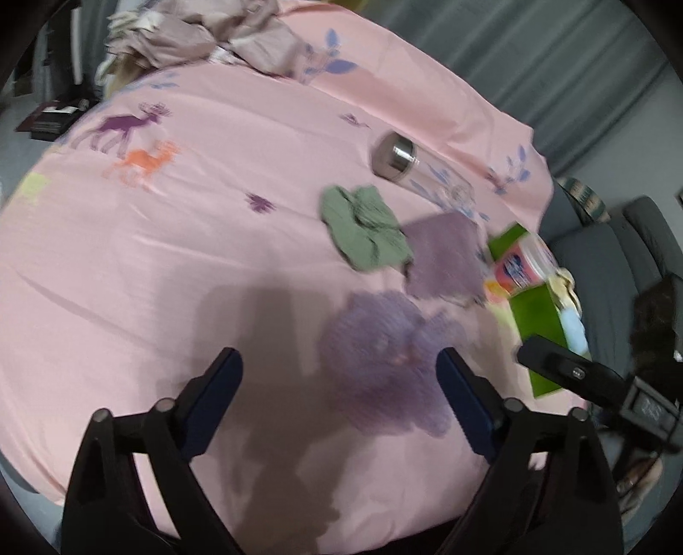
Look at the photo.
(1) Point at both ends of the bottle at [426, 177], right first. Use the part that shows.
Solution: [477, 209] and [374, 148]
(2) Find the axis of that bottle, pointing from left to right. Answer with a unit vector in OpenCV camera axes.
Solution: [0.83, 0.12, 0.54]
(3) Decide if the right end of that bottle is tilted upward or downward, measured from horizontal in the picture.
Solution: down
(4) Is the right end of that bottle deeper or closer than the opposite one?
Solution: deeper
